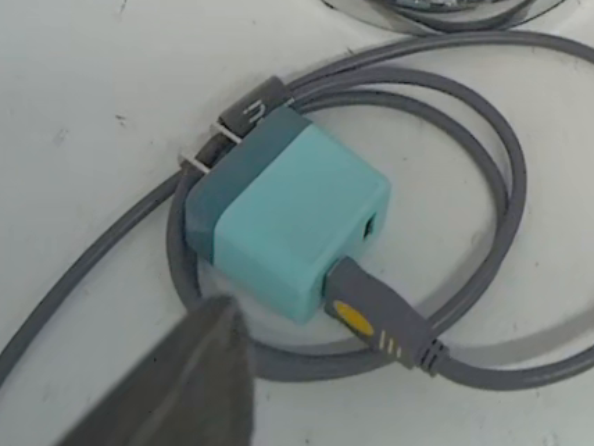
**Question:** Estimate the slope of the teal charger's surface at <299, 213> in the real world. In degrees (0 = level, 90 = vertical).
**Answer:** 6 degrees

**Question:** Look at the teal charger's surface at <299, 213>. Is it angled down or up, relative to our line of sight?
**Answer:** up

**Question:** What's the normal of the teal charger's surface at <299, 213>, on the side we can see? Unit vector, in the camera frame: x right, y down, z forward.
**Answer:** x=-0.02, y=-0.33, z=-0.94

